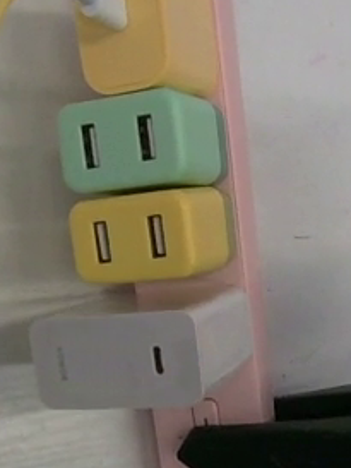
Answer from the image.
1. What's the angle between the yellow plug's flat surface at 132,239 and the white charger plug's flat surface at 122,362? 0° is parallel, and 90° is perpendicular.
4 degrees
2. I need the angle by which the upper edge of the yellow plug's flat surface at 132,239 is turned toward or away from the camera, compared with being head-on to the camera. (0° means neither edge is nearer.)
Toward the camera by 6 degrees
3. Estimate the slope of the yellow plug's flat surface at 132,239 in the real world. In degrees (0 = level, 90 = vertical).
54 degrees
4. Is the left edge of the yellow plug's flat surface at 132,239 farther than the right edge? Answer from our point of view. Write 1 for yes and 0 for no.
1
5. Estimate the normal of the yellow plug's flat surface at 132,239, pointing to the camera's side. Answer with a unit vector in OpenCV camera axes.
[-0.34, 0.09, -0.94]
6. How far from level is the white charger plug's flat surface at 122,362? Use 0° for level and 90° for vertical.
53 degrees
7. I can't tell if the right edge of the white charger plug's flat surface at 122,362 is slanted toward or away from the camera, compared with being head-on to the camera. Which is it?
Toward the camera
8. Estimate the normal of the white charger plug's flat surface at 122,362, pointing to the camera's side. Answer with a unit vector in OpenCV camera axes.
[-0.33, 0.02, -0.94]
